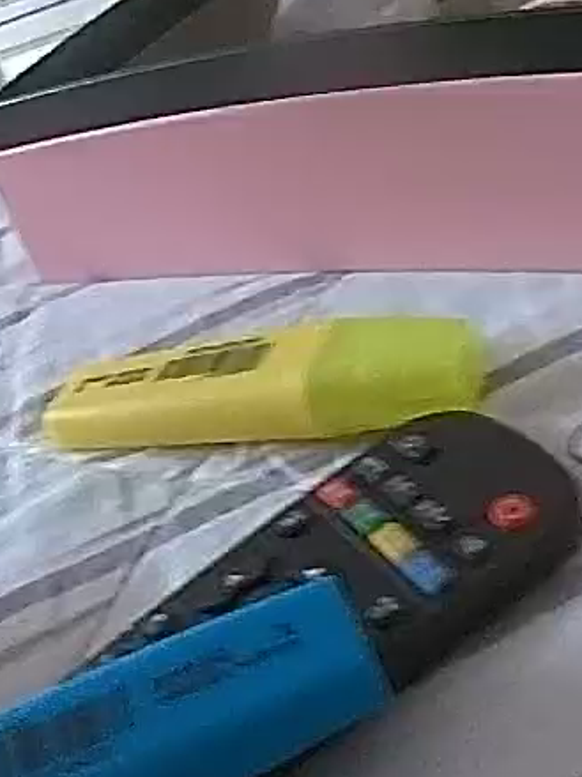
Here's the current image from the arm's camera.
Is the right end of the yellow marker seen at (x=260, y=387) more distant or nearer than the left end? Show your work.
Ends: right (x=484, y=358); left (x=41, y=422)
Axis, left to right (right, down, forward): x=0.86, y=-0.10, z=-0.50
Result: Nearer

